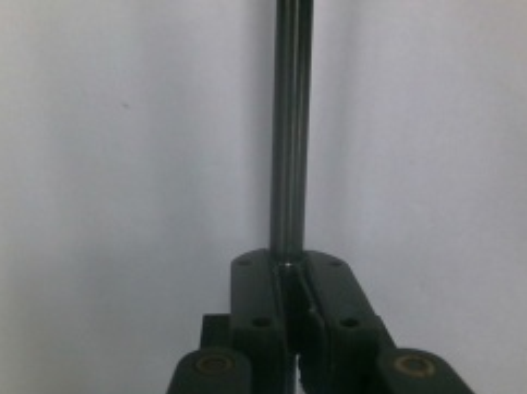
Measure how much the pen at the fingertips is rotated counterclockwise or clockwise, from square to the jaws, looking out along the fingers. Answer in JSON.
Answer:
{"direction": "CW", "degrees": 1}
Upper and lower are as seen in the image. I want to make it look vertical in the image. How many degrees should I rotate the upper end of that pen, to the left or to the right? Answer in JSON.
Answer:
{"turn": "left", "degrees": 2}
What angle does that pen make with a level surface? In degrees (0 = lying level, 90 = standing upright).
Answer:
5 degrees
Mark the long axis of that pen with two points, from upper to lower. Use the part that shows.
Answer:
x=295, y=0 and x=285, y=258
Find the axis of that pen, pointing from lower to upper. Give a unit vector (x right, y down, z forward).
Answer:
x=0.03, y=-1.00, z=-0.04
